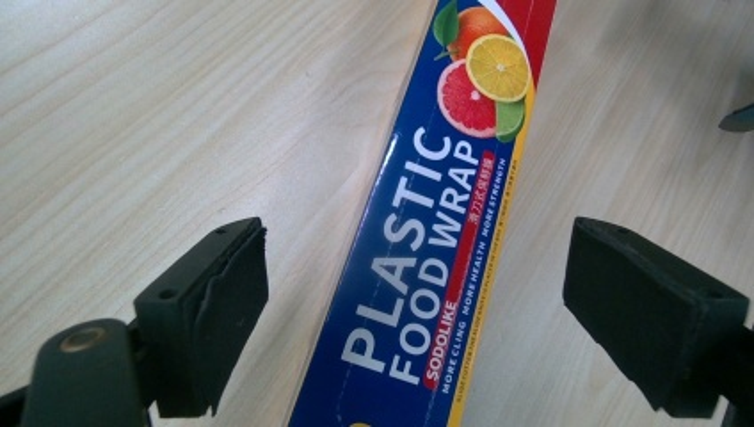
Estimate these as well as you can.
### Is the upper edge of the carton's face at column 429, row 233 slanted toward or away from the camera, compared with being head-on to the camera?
away from the camera

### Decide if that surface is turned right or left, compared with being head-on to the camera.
right

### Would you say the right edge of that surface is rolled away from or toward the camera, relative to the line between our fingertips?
away from the camera

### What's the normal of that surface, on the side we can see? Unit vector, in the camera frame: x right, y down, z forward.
x=0.17, y=-0.22, z=-0.96

